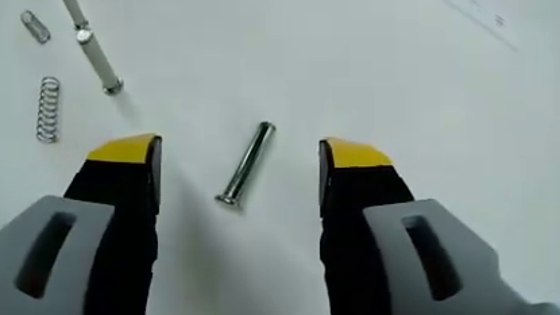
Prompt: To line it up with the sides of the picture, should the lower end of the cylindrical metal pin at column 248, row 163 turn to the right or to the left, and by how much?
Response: turn it 28° right

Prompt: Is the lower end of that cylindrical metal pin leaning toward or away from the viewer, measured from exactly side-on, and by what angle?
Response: 17° toward

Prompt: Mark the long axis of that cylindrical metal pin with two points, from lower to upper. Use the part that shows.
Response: column 226, row 204 and column 269, row 122

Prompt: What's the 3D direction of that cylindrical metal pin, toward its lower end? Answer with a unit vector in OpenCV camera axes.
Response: [-0.37, 0.86, -0.35]

